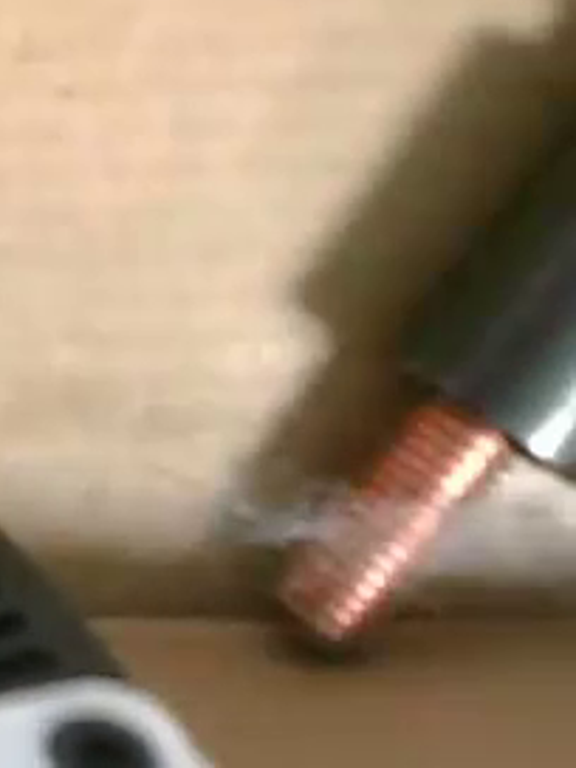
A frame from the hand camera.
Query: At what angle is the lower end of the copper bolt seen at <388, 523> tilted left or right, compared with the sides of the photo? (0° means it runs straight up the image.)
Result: 38 degrees left
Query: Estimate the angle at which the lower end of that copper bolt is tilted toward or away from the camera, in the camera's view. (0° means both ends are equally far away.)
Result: 6 degrees away from the camera
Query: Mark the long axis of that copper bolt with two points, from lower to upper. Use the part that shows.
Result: <303, 631> and <474, 414>
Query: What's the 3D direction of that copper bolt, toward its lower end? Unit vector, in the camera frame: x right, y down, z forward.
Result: [-0.59, 0.80, 0.07]
